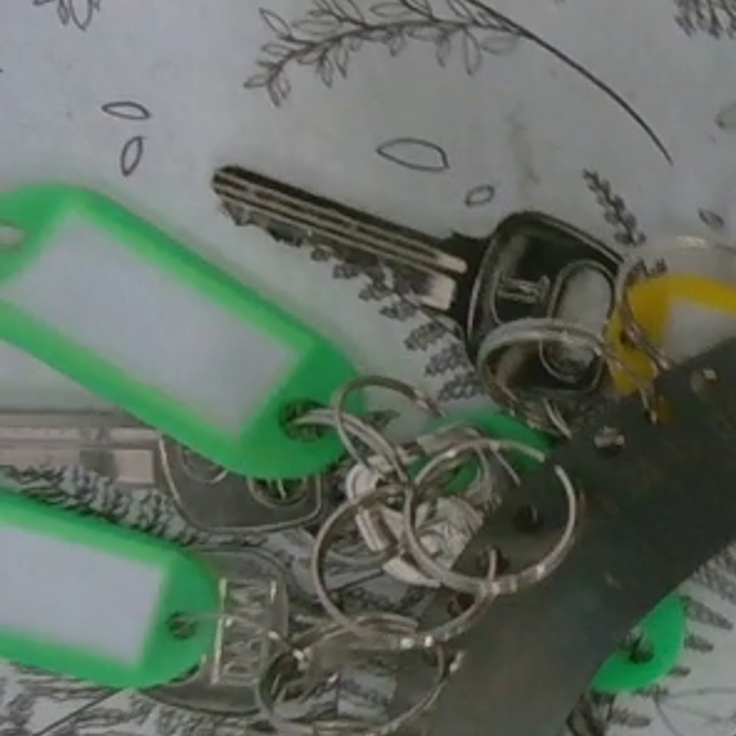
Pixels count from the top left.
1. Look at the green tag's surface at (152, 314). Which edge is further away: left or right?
Left.
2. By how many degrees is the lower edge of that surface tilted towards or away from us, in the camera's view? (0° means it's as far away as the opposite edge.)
Away by 4 degrees.
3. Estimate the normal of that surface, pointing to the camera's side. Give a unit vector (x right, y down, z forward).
(-0.39, 0.09, -0.91)
